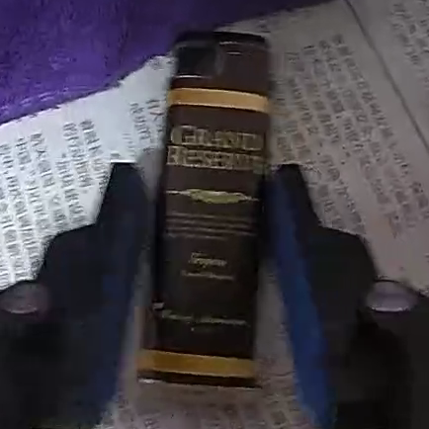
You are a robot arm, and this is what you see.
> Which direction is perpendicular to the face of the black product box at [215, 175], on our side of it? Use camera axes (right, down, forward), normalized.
[0.08, -0.21, -0.97]
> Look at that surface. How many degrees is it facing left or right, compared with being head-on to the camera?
Right by 5°.
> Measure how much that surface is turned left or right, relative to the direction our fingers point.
Right by 4°.
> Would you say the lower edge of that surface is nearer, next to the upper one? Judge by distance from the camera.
Yes.
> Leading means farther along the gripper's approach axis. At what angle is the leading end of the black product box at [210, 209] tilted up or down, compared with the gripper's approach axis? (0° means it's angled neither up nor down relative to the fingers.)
Up by 46°.
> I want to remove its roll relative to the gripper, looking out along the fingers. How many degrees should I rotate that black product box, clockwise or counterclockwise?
Turn it counterclockwise by 5°.
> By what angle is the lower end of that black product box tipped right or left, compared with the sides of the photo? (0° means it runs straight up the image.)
Left by 3°.
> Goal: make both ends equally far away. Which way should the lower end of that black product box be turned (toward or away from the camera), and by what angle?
Turn it away from the camera by 13°.
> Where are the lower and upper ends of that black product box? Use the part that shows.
[199, 384] and [220, 32]
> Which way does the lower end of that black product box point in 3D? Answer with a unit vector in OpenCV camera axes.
[-0.05, 0.98, -0.20]
